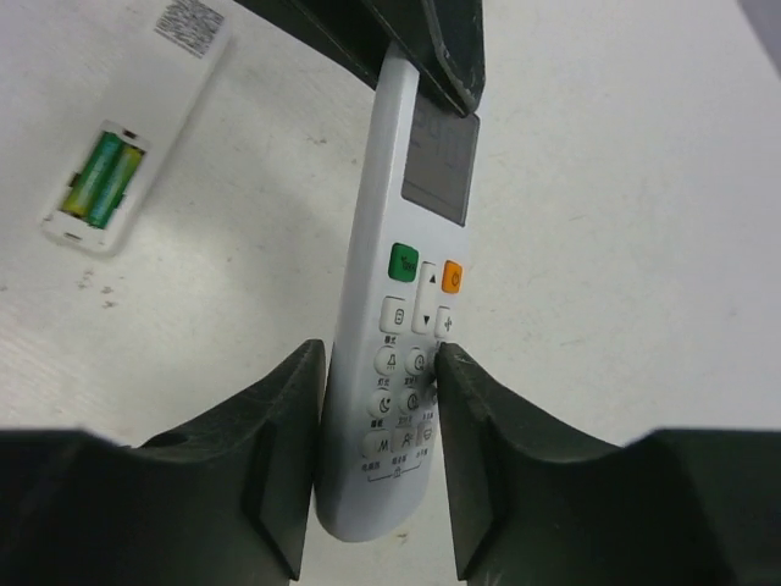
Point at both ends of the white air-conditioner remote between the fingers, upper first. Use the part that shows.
[430, 51] and [365, 543]
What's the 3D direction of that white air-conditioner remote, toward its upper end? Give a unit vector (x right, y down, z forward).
x=0.13, y=-0.99, z=0.02
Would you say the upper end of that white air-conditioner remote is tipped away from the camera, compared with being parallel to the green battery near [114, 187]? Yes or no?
No.
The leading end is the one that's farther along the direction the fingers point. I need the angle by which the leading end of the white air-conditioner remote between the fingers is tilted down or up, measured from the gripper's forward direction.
Up by 39°.
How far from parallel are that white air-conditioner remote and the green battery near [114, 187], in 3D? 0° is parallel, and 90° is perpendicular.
18°.
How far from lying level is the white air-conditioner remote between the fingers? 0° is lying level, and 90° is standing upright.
3°.
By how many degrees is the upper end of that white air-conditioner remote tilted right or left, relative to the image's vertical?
Right by 7°.
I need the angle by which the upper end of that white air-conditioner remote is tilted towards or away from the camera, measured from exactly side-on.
Away from the camera by 1°.
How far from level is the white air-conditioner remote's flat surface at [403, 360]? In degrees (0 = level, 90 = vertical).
21°.
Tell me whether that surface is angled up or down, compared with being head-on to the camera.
Down.
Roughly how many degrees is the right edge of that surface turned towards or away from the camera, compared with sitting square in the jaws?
Away from the camera by 44°.
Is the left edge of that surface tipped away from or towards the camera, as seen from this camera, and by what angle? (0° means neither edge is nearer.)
Towards the camera by 47°.
